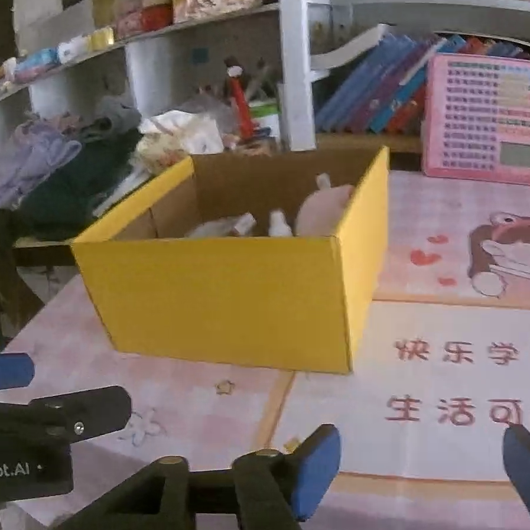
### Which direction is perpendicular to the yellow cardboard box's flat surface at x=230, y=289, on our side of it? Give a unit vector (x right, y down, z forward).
x=-0.34, y=0.53, z=-0.78

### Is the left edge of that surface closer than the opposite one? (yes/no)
No.

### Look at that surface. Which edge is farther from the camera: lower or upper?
The lower edge.

